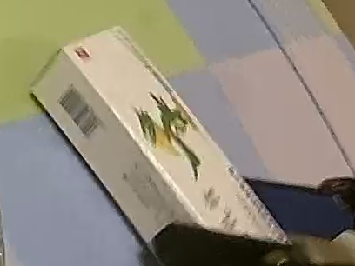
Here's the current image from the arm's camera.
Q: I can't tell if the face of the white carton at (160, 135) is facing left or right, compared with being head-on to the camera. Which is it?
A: Right.
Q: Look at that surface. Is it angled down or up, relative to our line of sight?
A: Up.
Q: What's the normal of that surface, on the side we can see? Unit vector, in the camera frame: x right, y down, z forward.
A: x=0.57, y=-0.51, z=-0.64
